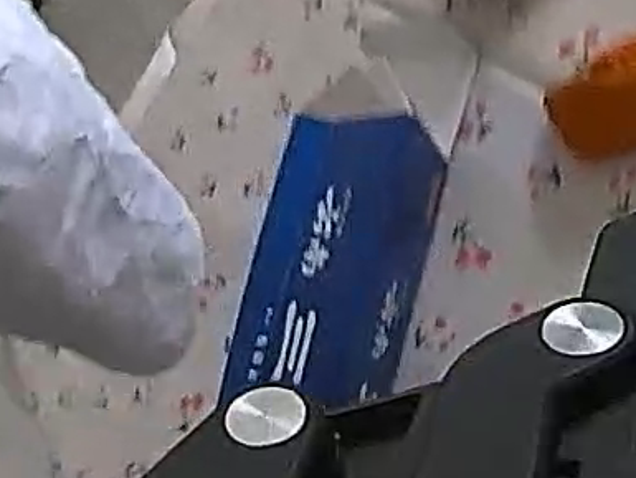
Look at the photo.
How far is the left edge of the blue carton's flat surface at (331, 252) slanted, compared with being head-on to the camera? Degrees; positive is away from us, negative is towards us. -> 50
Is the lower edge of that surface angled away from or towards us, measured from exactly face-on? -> Towards
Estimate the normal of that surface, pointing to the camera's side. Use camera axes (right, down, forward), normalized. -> x=-0.72, y=-0.35, z=-0.60
